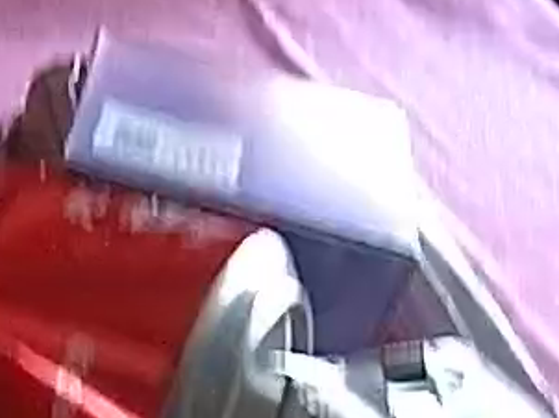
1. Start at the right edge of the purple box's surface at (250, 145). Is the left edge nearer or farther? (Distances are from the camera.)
nearer
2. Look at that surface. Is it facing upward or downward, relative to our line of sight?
up
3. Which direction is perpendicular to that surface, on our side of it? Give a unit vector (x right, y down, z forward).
[0.30, -0.74, -0.60]
